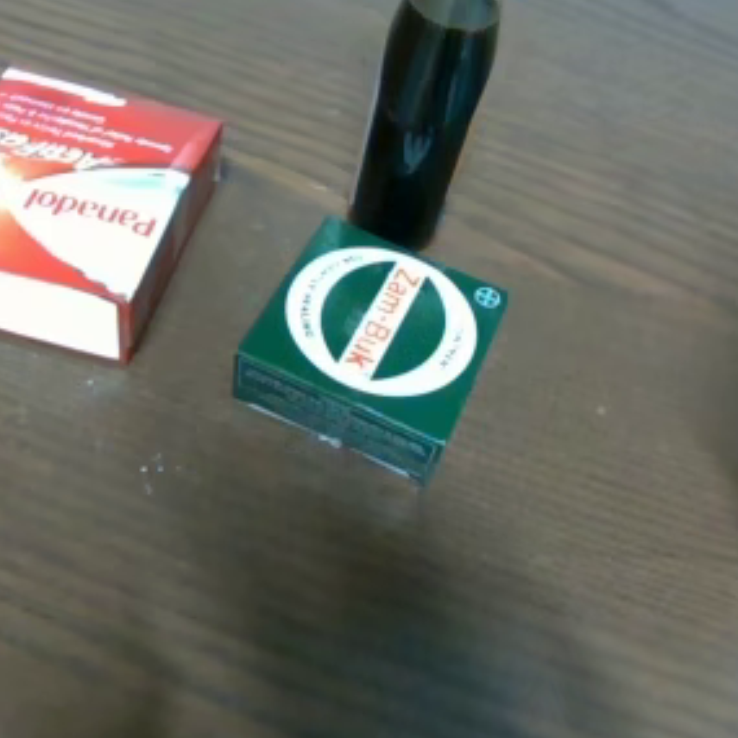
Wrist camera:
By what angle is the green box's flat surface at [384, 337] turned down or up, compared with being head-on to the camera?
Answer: 39° up
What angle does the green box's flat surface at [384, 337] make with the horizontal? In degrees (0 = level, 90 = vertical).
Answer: 2°
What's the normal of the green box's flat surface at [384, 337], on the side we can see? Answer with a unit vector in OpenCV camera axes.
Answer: (0.16, -0.59, -0.79)
